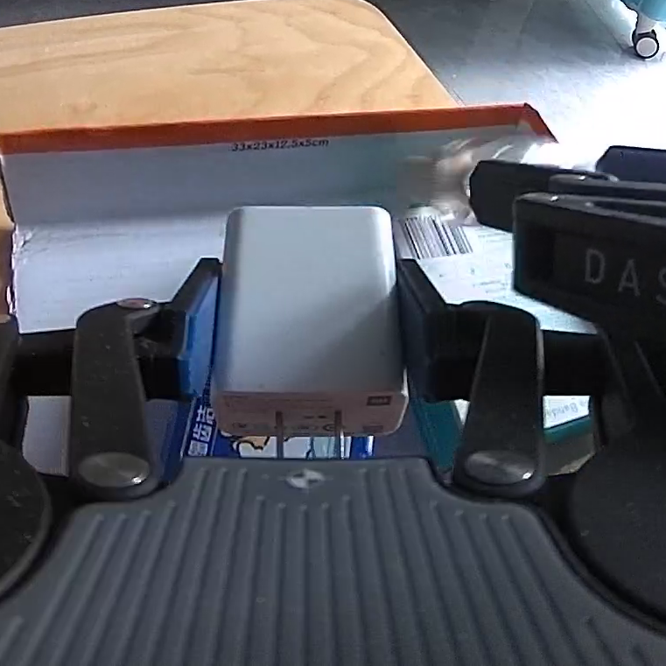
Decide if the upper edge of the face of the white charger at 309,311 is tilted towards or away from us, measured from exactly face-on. away
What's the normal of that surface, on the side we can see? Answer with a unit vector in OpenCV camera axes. (0.01, -0.52, -0.85)
